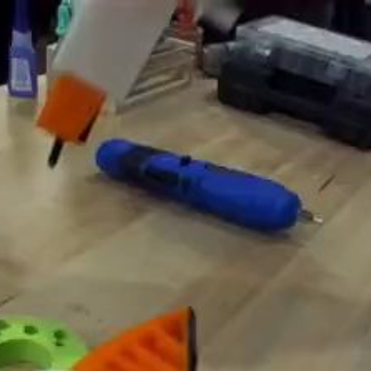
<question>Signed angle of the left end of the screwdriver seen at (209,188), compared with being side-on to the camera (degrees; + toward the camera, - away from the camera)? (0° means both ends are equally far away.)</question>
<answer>-18</answer>
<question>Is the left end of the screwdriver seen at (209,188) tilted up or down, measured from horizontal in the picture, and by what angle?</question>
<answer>18 deg up</answer>
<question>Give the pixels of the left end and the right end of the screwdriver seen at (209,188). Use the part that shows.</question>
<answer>(97,151) and (320,225)</answer>
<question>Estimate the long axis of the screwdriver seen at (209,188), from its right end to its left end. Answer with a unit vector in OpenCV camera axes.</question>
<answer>[-0.89, -0.29, 0.34]</answer>
